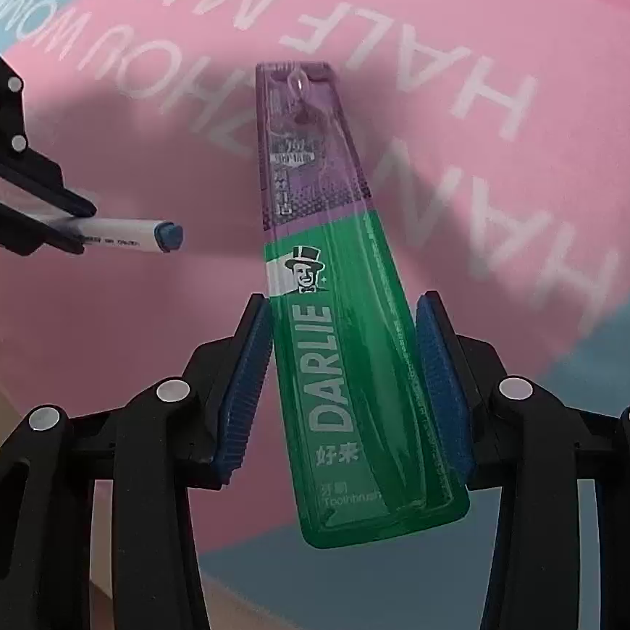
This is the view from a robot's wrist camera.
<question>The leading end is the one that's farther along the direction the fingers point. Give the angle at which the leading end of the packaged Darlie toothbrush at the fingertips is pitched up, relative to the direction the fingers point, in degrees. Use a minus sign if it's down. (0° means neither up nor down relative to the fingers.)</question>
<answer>28</answer>
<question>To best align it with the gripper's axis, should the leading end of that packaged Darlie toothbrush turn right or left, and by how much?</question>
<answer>Turn it right by 11 degrees.</answer>
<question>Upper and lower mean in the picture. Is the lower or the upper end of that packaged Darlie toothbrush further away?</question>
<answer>Upper.</answer>
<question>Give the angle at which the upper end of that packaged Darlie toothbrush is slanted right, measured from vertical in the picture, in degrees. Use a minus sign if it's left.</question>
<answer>-11</answer>
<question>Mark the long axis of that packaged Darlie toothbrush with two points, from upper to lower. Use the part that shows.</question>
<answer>(292, 59) and (386, 538)</answer>
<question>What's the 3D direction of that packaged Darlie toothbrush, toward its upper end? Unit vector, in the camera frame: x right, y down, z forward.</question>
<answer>[-0.13, -0.84, 0.53]</answer>
